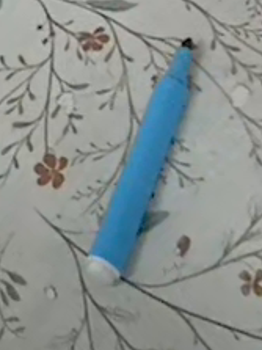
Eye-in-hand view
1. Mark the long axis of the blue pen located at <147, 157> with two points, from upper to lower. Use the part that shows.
<191, 41> and <103, 273>
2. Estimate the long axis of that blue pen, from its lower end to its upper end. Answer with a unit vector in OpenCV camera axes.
[0.35, -0.83, 0.43]
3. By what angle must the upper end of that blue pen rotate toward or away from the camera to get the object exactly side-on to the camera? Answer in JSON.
{"turn": "toward", "degrees": 27}
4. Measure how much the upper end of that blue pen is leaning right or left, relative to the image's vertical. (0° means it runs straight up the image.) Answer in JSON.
{"direction": "right", "degrees": 21}
